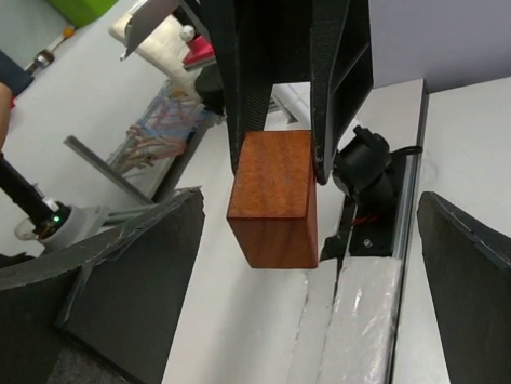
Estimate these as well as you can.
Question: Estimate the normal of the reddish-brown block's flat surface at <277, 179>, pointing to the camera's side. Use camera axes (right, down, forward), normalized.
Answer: (-0.24, -0.56, -0.79)

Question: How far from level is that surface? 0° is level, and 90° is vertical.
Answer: 22°

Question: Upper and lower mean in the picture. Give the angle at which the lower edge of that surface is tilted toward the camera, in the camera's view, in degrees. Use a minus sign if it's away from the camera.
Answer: 37

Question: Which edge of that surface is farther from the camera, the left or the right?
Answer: left

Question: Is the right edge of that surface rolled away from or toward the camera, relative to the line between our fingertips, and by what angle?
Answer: 6° toward

